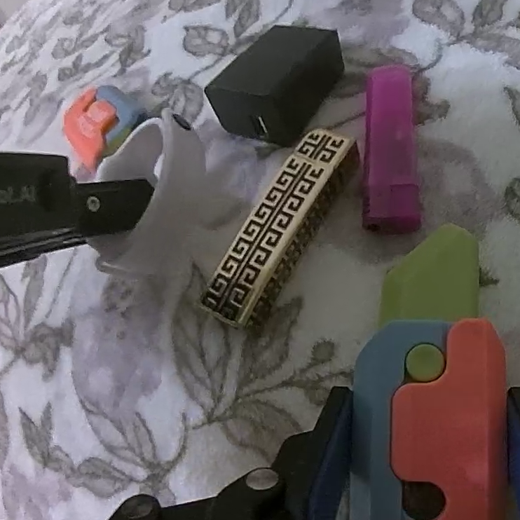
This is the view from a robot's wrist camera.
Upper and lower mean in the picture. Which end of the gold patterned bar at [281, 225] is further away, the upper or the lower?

The upper end

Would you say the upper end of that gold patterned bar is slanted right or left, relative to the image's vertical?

Right

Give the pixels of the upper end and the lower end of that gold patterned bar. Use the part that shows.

[343, 132] and [225, 321]

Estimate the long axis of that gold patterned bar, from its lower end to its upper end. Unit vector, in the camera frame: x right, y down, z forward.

[0.51, -0.84, 0.17]

